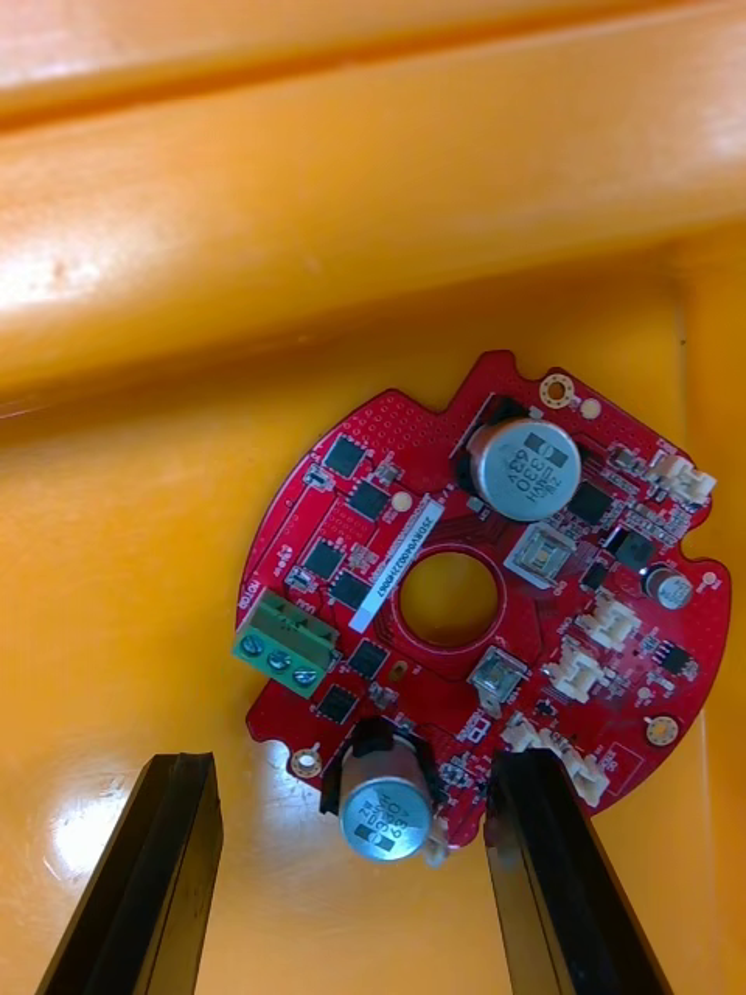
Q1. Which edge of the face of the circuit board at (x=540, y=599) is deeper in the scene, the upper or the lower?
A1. the lower edge

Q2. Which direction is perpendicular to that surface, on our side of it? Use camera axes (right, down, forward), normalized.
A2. (0.02, 0.15, -0.99)

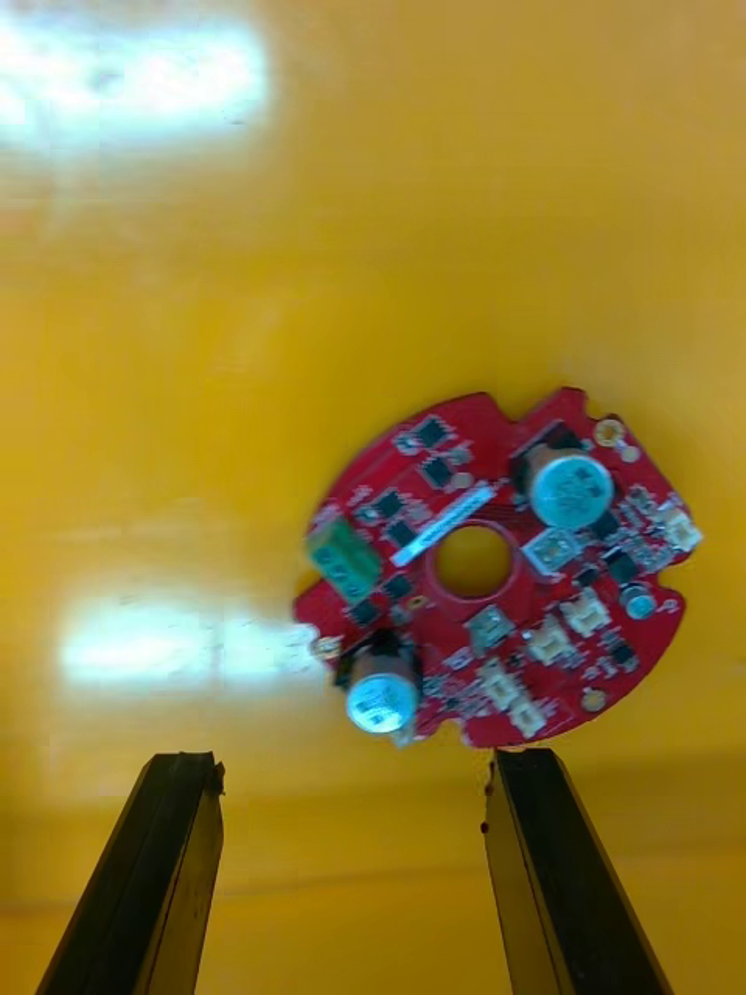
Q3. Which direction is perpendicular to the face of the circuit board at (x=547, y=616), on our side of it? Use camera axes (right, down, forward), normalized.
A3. (0.01, 0.30, -0.95)

